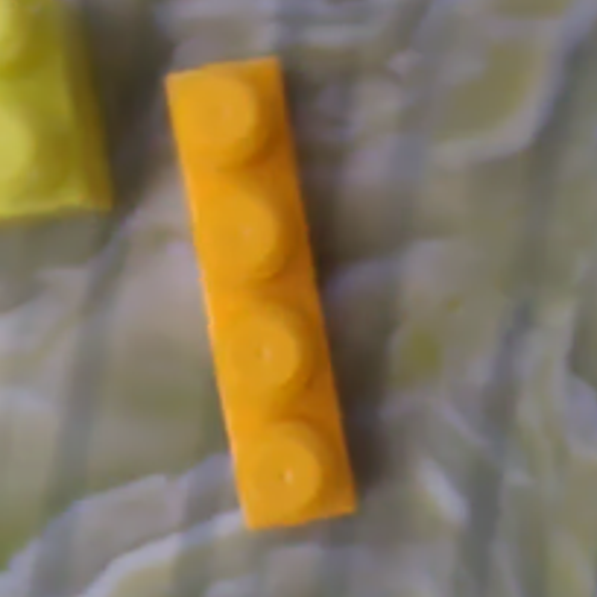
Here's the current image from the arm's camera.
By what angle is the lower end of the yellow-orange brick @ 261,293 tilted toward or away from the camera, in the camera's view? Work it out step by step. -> Ends: lower 301,523; upper 222,64
Axis, upper to lower (right, down, forward): x=0.17, y=0.99, z=0.00
Result: 0 degrees
